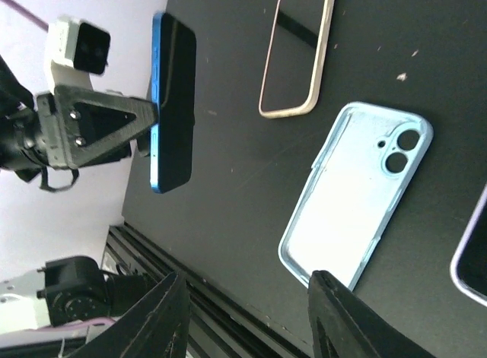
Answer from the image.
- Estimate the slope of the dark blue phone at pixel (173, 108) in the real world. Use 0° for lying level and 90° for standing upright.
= 15 degrees.
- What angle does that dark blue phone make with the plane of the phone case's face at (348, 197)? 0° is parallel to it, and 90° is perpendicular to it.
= 15 degrees.
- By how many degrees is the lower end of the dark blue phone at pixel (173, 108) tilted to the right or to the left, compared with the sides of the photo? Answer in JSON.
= {"direction": "left", "degrees": 1}
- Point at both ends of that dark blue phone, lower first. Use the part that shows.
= (172, 192) and (174, 14)
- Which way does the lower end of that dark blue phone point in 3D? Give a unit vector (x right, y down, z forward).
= (-0.06, 0.97, 0.23)
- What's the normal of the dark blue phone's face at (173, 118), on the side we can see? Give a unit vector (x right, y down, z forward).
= (0.86, 0.18, -0.48)
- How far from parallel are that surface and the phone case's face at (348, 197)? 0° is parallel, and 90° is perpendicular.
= 66 degrees.
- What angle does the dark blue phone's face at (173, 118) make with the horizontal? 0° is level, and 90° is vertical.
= 66 degrees.
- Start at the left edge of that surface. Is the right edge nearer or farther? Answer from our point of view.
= Farther.
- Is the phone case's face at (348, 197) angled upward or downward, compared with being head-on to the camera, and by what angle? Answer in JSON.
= {"direction": "up", "degrees": 9}
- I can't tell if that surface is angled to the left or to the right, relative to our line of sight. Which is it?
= Left.
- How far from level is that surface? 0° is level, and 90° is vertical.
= 0 degrees.
